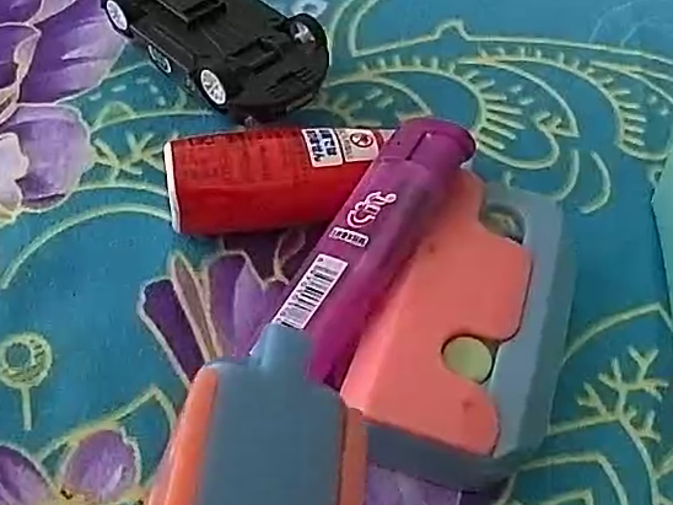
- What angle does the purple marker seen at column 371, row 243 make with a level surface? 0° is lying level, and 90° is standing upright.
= 15 degrees
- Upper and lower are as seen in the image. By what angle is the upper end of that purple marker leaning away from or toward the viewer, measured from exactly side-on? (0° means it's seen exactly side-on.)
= 23 degrees away
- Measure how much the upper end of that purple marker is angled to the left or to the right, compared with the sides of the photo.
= 32 degrees right
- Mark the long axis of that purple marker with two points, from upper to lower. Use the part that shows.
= column 447, row 118 and column 293, row 367
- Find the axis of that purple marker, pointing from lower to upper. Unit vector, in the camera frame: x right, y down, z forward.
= (0.51, -0.79, 0.34)
